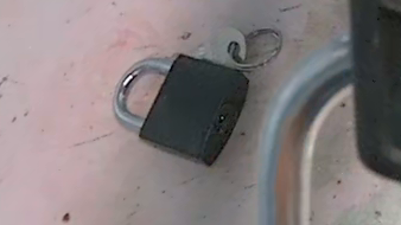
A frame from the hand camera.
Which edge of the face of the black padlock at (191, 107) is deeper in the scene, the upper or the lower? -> The upper edge
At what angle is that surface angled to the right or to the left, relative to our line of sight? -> To the left by 31 deg
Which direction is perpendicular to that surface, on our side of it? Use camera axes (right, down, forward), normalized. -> [-0.47, -0.38, -0.80]
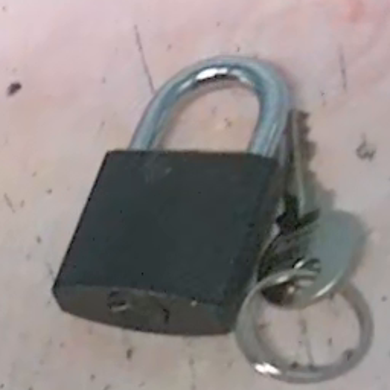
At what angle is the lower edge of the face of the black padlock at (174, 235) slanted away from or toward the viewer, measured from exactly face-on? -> Toward the viewer by 36 deg
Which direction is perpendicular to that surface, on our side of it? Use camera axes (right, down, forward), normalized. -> [-0.22, -0.59, -0.78]
